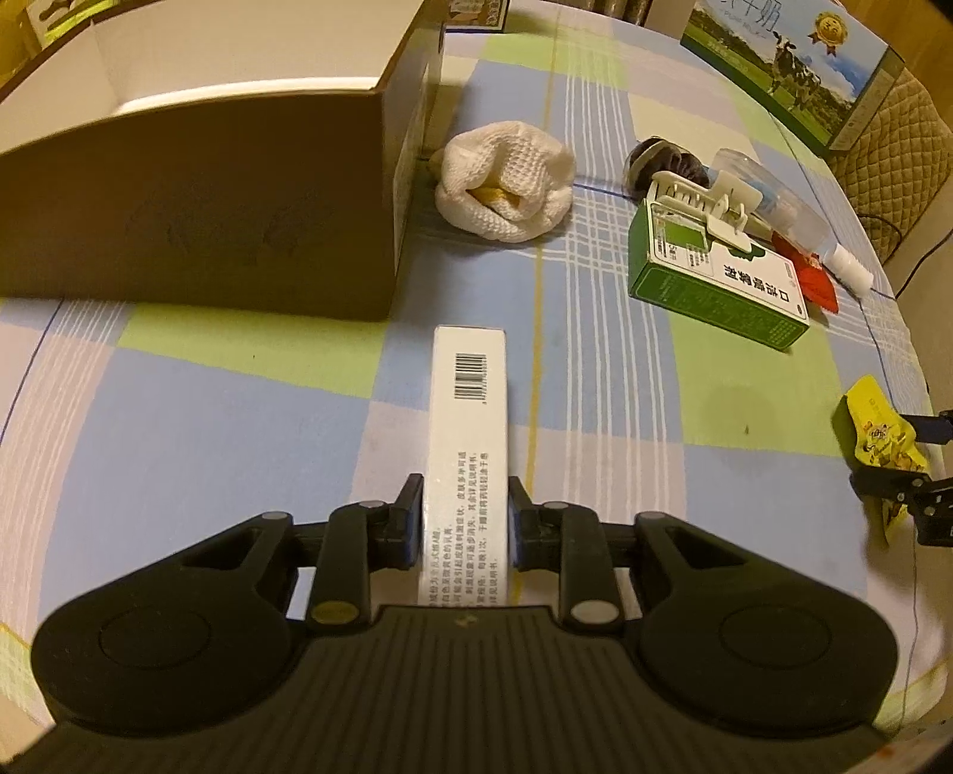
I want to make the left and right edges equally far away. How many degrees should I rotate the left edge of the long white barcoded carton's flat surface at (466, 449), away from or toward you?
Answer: turn it 2° away from me
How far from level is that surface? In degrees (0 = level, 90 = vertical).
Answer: 4°
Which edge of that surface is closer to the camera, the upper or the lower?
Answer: lower
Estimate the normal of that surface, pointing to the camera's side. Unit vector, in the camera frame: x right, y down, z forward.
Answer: x=0.06, y=-0.41, z=-0.91
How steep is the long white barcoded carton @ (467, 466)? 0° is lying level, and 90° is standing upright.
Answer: 0°
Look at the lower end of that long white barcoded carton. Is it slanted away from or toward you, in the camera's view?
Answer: toward
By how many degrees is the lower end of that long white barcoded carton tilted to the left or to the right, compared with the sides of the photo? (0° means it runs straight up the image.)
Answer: 2° left
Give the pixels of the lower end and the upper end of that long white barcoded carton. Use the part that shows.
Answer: (463, 606) and (470, 326)
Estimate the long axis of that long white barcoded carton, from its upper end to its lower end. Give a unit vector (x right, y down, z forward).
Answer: x=-0.02, y=0.91, z=-0.41
